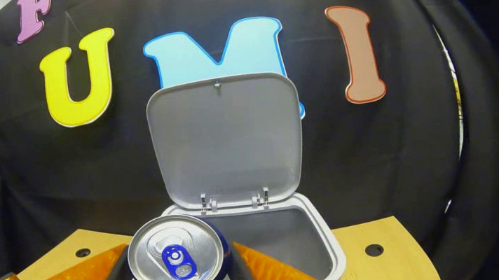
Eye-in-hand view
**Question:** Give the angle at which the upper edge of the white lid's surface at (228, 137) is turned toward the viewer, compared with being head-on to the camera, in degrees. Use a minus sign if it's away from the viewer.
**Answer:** 17

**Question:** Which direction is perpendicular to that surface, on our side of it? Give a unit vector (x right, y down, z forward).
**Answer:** (0.14, 0.31, -0.94)

